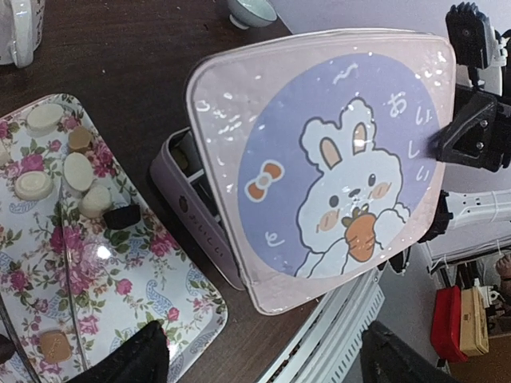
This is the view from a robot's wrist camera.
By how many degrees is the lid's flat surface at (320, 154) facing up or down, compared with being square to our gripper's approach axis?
Down by 4 deg.
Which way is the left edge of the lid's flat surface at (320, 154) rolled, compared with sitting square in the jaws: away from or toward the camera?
Toward.
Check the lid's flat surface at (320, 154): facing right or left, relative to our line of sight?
Right.
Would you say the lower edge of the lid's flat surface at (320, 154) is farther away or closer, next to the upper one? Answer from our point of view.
Farther away.
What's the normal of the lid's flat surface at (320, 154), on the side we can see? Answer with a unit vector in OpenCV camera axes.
x=0.29, y=0.42, z=-0.86
